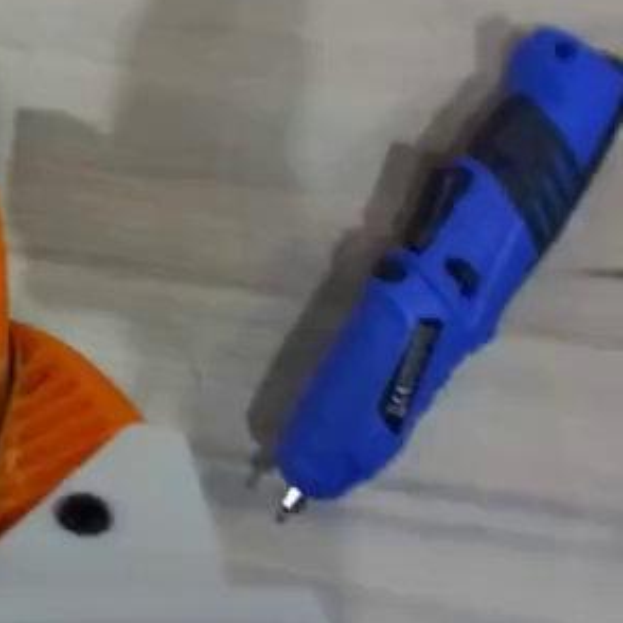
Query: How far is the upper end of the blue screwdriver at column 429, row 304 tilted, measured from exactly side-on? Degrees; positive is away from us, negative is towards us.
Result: -7
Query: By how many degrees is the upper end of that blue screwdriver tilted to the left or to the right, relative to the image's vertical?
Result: 34 deg right
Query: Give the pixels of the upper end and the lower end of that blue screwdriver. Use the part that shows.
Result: column 606, row 43 and column 283, row 521
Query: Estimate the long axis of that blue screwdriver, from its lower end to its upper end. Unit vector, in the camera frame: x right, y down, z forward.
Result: x=0.48, y=-0.86, z=-0.17
